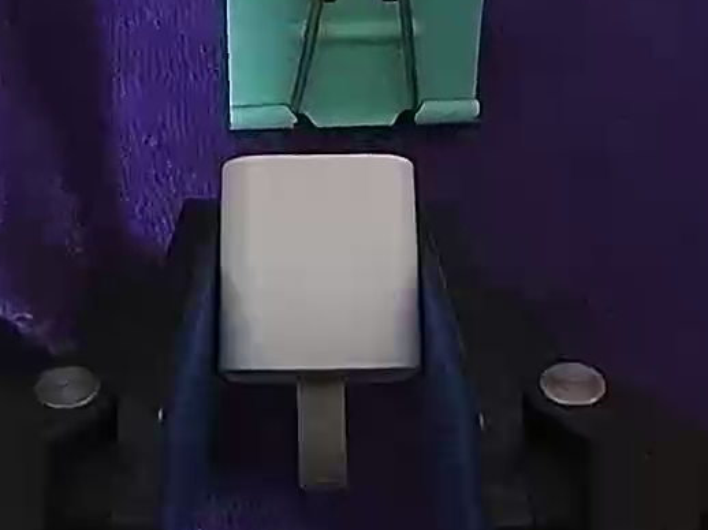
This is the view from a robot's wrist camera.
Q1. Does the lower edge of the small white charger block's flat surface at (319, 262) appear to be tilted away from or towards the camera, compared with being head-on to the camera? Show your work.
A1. Normal (right, down, forward): (0.13, -0.15, -0.98)
Result: Towards

